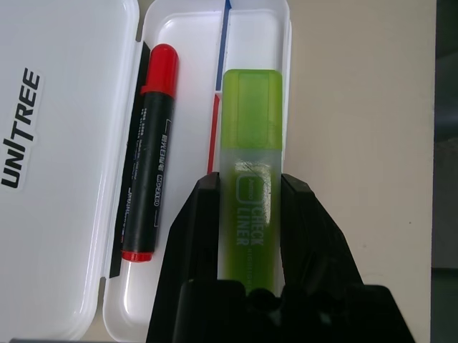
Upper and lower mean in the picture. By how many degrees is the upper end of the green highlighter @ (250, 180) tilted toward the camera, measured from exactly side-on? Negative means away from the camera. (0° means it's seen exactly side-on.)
-8
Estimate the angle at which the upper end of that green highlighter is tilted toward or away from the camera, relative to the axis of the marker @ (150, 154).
Toward the camera by 1°.
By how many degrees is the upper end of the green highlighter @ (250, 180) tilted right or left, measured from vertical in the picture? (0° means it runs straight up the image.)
Right by 2°.
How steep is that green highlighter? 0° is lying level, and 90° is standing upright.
0°.
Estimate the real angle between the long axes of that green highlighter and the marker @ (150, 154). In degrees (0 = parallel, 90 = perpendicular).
3°.
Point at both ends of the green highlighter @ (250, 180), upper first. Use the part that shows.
(253, 70) and (246, 292)
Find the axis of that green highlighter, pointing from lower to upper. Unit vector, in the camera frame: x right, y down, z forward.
[0.04, -0.99, 0.14]
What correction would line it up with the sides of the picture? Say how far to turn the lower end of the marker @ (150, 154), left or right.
Turn it right by 8°.
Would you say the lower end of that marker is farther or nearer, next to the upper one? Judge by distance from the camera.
Nearer.
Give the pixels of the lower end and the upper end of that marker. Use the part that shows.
(137, 262) and (165, 44)
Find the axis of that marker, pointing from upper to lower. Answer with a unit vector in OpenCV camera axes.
[-0.09, 0.98, -0.15]
